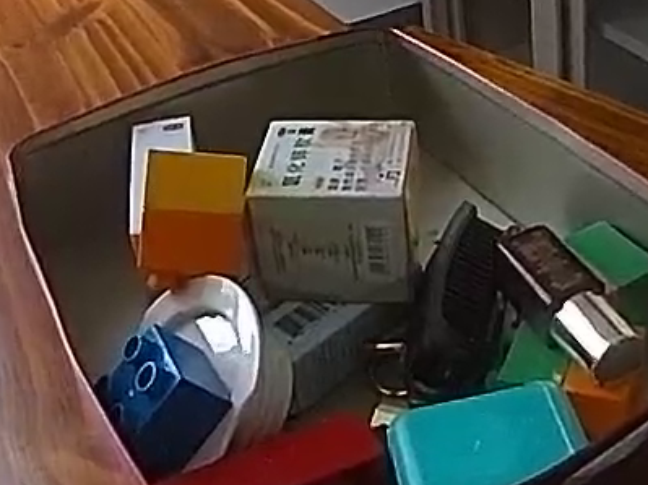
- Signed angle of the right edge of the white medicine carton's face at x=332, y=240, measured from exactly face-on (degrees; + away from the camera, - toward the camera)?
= -11
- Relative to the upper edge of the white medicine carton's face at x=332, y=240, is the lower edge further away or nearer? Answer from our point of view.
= Further away
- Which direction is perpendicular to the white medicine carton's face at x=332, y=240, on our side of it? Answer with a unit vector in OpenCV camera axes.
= [-0.16, 0.60, -0.78]
